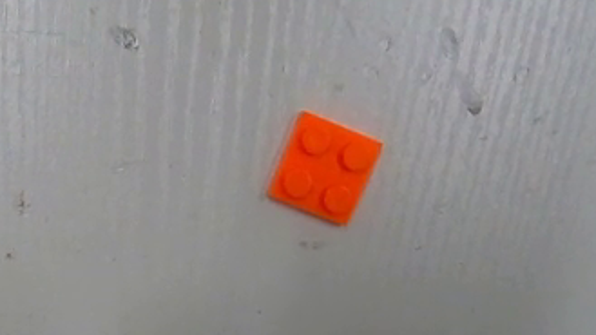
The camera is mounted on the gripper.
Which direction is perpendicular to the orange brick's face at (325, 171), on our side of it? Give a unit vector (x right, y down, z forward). (0.17, 0.04, -0.98)
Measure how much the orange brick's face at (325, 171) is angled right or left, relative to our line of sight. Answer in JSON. {"direction": "right", "degrees": 12}
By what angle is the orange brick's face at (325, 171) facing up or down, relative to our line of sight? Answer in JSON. {"direction": "down", "degrees": 3}
